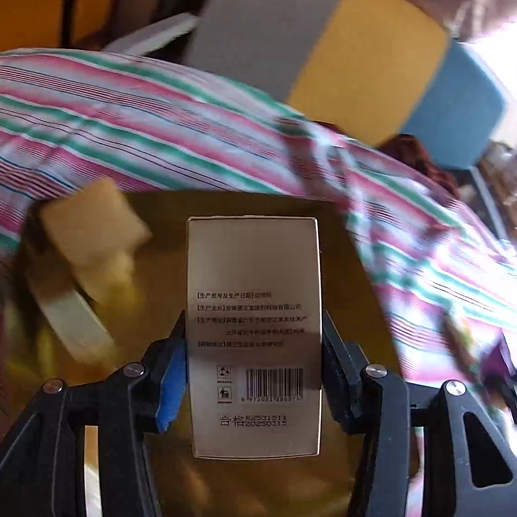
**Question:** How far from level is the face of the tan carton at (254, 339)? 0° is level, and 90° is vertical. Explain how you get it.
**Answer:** Normal (right, down, forward): (0.06, -0.34, -0.94)
Up: (0.36, -0.46, -0.81)
Result: 20 degrees

